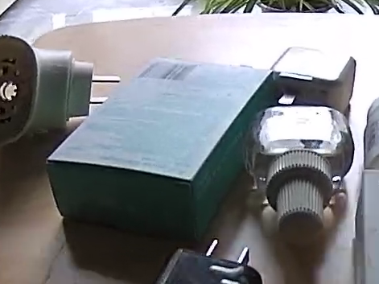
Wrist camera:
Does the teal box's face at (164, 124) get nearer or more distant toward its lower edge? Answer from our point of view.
Nearer
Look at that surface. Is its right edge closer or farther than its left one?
Closer
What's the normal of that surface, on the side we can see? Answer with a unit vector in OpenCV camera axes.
[-0.07, -0.85, -0.53]
